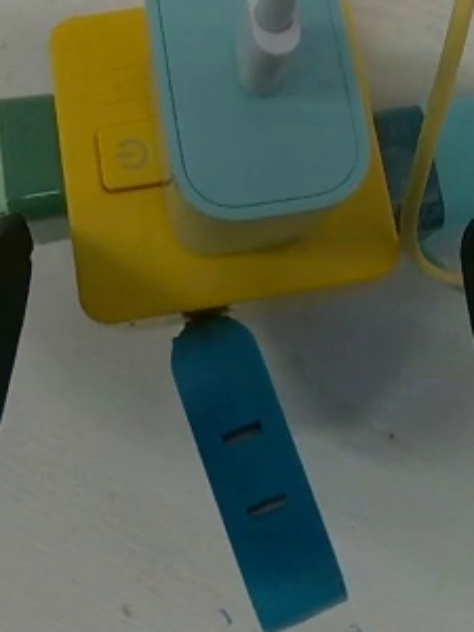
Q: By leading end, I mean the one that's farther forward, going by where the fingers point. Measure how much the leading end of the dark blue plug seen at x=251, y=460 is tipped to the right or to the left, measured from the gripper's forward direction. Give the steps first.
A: Ends: upper x=198, y=318; lower x=310, y=618
Axis, lower to upper (right, down, forward): x=-0.36, y=-0.93, z=0.03
Fingers: x=0.01, y=-0.88, z=0.47
Result: 24 deg to the left.
